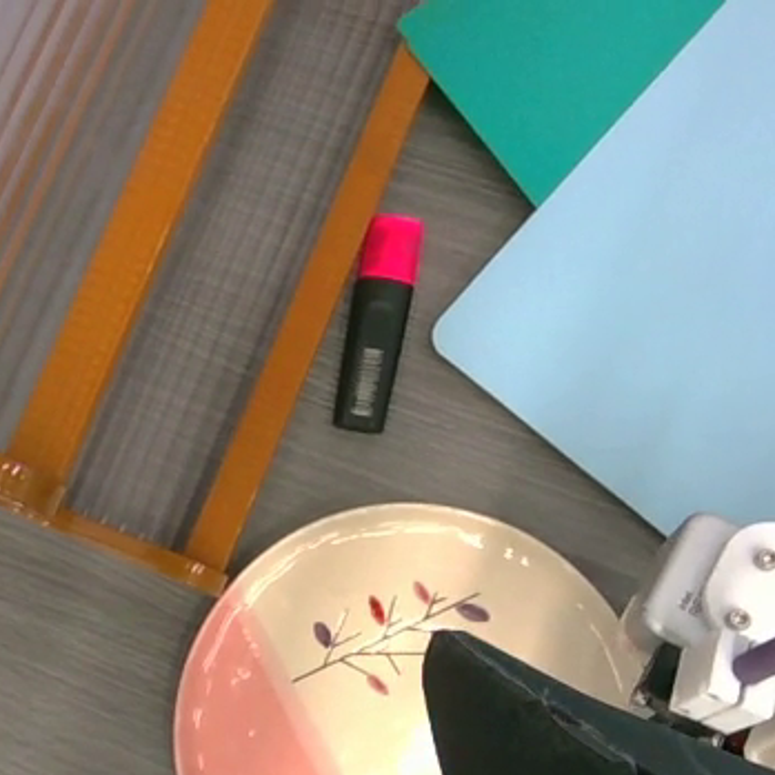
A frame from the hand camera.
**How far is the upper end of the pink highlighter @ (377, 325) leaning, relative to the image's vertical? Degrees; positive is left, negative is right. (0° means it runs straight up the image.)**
-11

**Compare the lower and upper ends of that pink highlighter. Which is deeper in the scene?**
Upper

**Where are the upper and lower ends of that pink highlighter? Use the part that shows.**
(399, 213) and (357, 432)

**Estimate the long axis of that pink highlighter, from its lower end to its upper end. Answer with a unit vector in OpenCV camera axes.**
(0.16, -0.95, 0.27)

